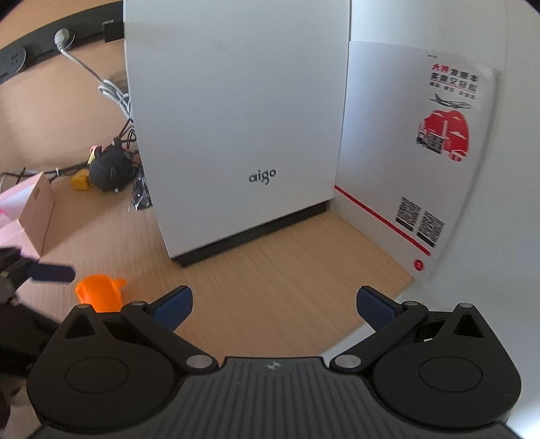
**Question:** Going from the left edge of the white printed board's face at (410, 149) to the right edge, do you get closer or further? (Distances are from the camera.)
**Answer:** closer

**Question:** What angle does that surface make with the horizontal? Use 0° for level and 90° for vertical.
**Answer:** 89°

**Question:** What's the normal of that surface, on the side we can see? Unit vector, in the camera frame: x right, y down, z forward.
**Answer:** x=-0.85, y=0.29, z=-0.43

